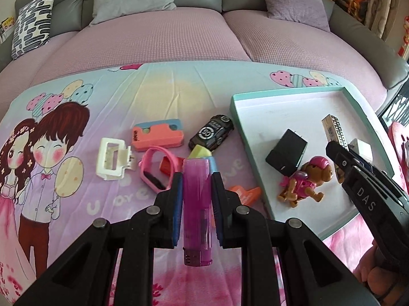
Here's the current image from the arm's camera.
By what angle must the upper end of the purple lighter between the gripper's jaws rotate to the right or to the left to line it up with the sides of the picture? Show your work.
Ends: upper (197, 158); lower (196, 266)
Result: 0 degrees
